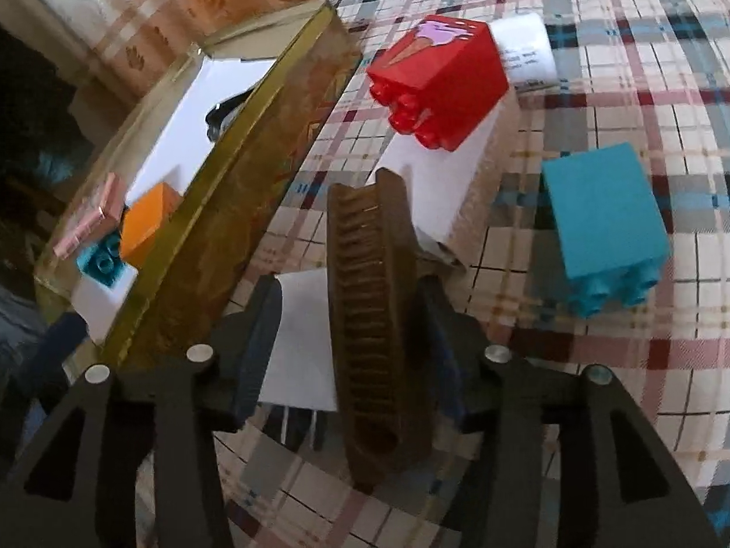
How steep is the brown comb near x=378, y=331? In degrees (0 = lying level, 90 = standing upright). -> 14 deg
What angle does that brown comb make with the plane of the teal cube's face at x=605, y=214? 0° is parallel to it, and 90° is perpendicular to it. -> 13 deg
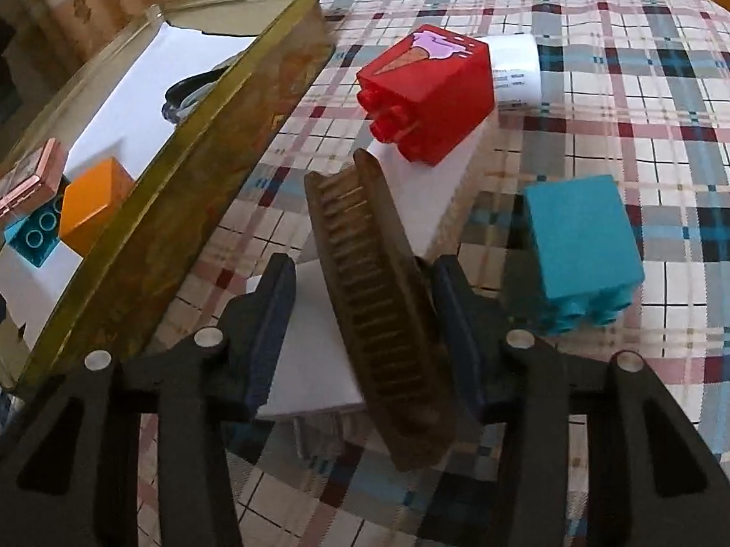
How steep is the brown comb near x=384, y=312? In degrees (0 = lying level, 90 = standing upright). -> 16 deg
